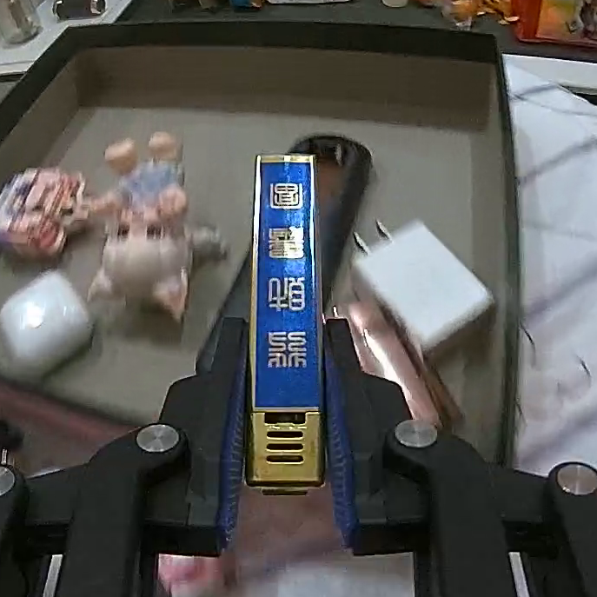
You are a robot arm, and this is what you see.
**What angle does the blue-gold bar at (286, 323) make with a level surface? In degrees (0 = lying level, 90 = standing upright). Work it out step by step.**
Ends: upper (288, 155); lower (285, 491)
Axis, lower to upper (right, down, forward): x=0.00, y=-0.90, z=0.44
Up: x=-0.10, y=-0.52, z=-0.85
Result: 5 deg.

